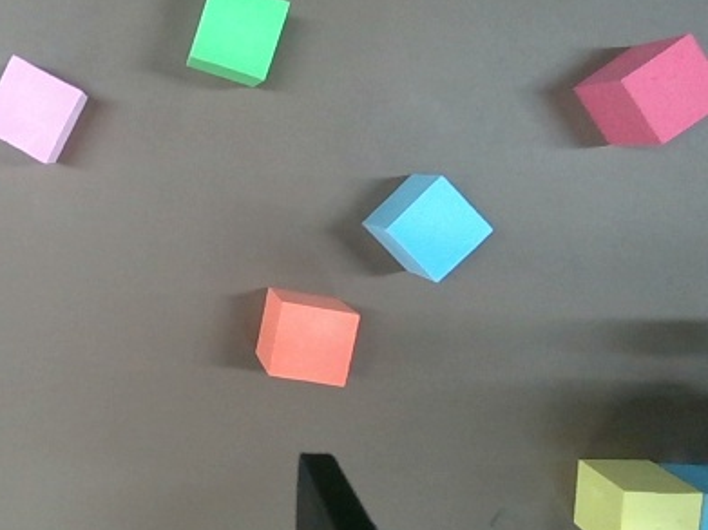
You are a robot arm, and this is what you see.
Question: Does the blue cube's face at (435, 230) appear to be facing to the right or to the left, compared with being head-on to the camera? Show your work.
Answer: Normal (right, down, forward): x=0.27, y=0.13, z=-0.95
Result: To the right

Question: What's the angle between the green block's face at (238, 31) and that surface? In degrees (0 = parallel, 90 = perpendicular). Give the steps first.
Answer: Normal (right, down, forward): x=0.29, y=0.16, z=-0.94
Other normal: x=0.27, y=0.13, z=-0.95
Result: 2 degrees

